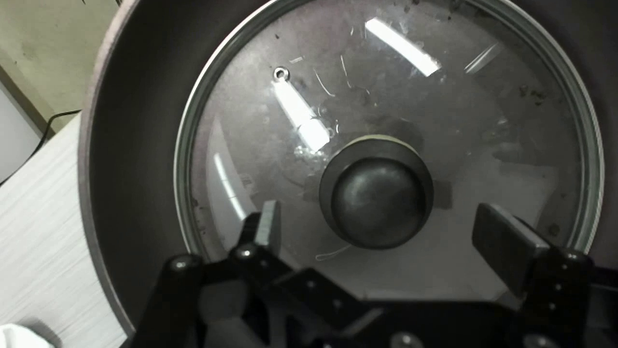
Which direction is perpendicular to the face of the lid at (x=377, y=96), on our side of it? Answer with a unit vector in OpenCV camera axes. [-0.16, 0.13, -0.98]
